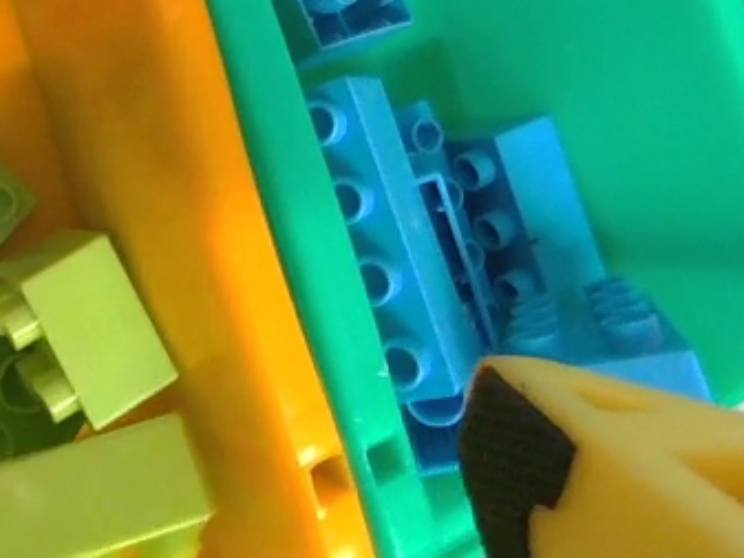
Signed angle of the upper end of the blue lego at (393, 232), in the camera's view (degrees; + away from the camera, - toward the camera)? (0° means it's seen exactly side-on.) -2
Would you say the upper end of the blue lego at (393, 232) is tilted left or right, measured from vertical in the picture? Left
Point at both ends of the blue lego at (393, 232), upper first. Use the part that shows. (341, 78) and (448, 400)
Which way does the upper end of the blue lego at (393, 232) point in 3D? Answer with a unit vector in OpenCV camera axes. (-0.27, -0.96, -0.08)
